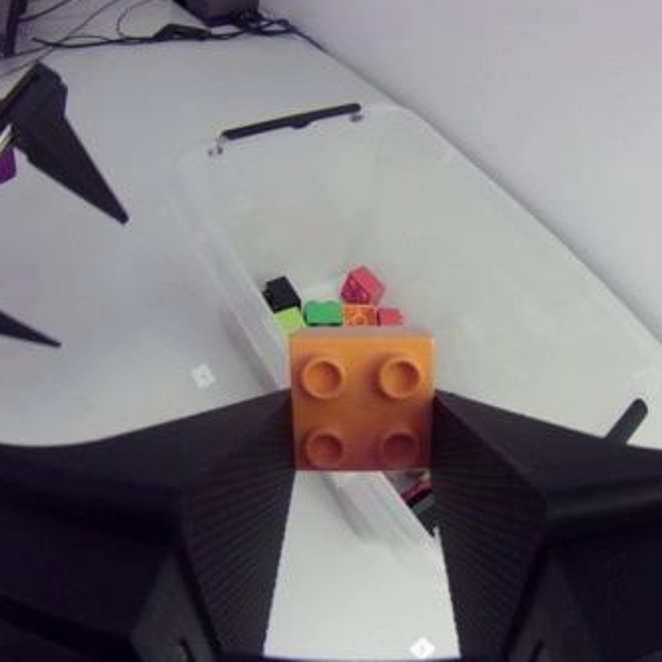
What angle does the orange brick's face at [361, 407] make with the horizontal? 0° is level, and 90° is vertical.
37 degrees
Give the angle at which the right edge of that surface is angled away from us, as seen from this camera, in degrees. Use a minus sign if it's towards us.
0
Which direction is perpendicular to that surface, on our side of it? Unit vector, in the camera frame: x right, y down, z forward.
x=-0.06, y=0.06, z=-1.00
